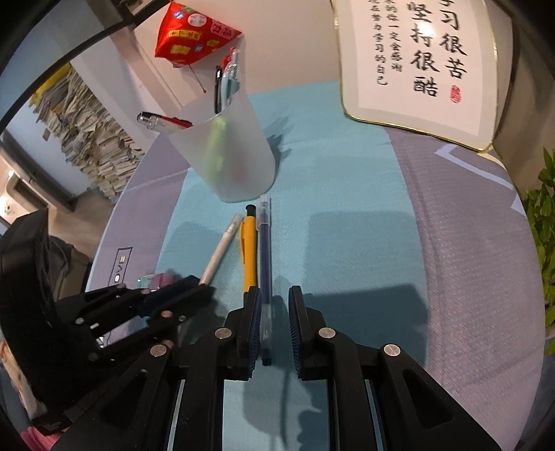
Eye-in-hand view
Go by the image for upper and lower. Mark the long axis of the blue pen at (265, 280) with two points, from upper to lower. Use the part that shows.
(264, 195) and (268, 365)
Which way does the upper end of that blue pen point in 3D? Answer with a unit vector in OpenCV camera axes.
(-0.04, -0.85, 0.53)
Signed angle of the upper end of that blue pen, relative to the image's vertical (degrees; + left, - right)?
1
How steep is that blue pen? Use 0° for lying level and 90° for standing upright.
0 deg
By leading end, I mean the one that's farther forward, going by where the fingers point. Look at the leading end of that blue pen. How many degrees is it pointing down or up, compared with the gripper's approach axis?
46 deg up
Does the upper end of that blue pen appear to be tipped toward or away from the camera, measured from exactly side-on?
away
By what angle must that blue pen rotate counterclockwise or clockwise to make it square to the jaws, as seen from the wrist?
turn it 3 deg clockwise
